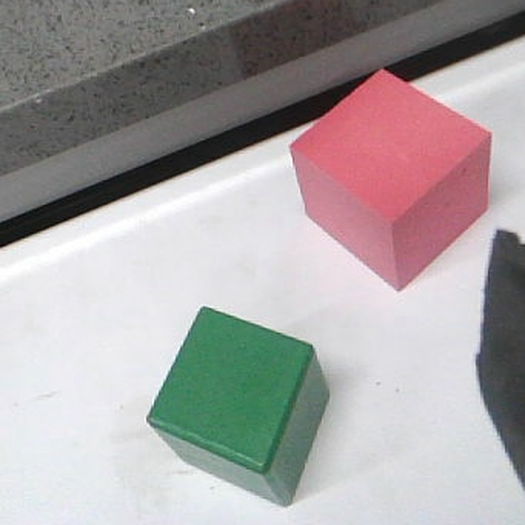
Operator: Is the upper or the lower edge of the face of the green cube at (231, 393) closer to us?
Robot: Lower
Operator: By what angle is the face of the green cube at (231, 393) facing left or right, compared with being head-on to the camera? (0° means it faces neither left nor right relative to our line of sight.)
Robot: 14 degrees left
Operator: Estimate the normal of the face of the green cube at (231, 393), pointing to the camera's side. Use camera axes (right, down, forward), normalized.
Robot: [-0.20, -0.47, -0.86]
